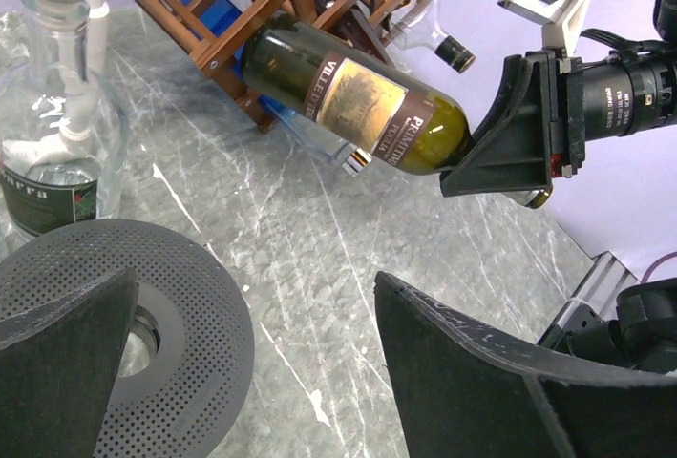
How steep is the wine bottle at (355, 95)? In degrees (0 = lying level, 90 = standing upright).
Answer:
7°
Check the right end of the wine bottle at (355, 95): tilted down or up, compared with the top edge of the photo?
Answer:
down
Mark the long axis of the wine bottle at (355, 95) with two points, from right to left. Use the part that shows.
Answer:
(463, 157) and (249, 35)
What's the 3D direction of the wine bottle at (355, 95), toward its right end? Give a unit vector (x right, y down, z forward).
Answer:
[0.85, 0.53, 0.01]
